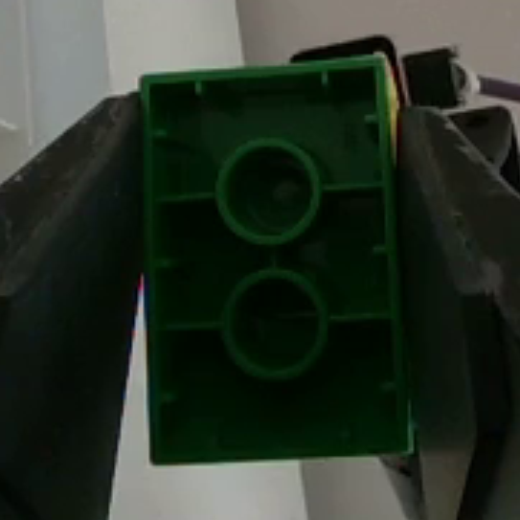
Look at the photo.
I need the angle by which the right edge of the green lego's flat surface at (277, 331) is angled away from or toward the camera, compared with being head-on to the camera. Toward by 12°
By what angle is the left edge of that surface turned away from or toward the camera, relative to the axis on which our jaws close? Away by 9°
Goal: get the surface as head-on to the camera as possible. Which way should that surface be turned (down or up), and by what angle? Turn it down by 1°
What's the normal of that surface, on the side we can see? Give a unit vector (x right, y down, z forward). (-0.22, -0.08, -0.97)
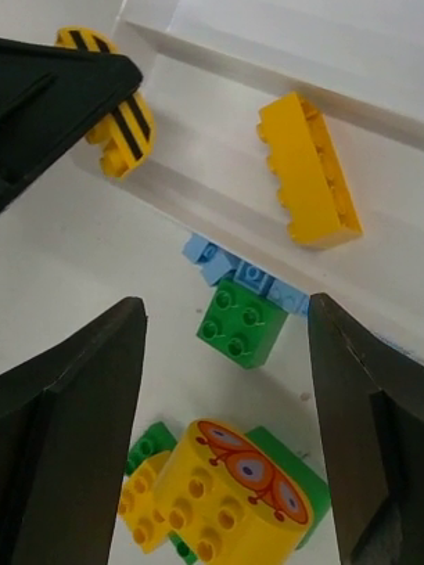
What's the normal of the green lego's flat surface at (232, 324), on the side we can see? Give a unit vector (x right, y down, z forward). (-0.49, -0.01, -0.87)
